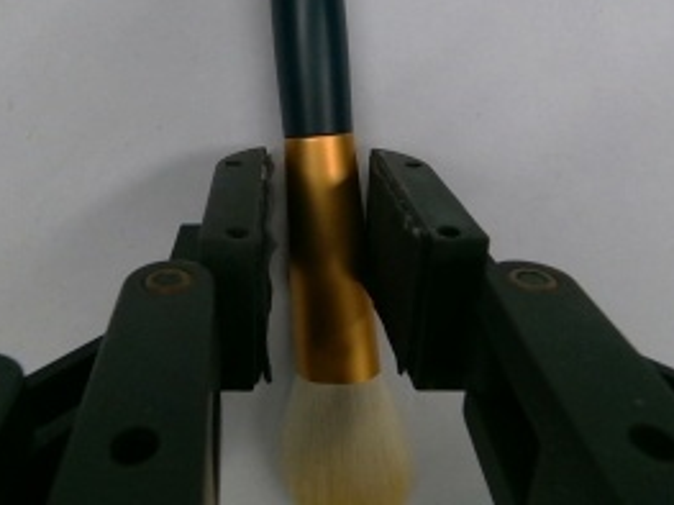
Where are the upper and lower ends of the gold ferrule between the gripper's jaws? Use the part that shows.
(315, 136) and (339, 382)
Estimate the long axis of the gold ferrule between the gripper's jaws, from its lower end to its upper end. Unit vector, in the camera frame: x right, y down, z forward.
[-0.09, -0.97, -0.22]
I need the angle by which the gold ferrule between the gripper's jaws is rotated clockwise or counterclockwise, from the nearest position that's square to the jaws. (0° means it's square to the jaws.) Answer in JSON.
{"direction": "counterclockwise", "degrees": 6}
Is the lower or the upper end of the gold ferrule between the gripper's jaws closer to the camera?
Upper
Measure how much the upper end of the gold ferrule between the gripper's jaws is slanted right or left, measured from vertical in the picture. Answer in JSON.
{"direction": "left", "degrees": 6}
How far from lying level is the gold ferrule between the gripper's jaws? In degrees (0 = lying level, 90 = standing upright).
2°
